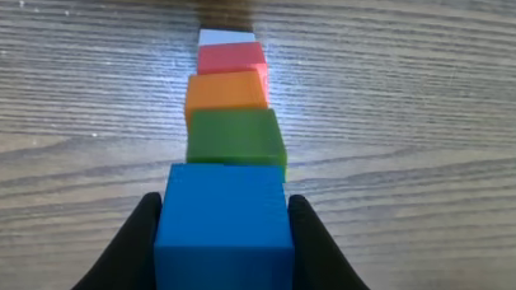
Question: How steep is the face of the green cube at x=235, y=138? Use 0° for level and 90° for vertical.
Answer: 84°

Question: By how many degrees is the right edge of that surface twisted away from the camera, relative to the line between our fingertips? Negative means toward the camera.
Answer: -5

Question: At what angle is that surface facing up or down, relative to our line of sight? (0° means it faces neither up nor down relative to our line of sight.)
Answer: up by 54°

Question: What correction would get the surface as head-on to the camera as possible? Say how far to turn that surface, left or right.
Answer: turn it right by 5°

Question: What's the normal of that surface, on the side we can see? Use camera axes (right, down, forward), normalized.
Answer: (-0.02, -0.80, -0.60)

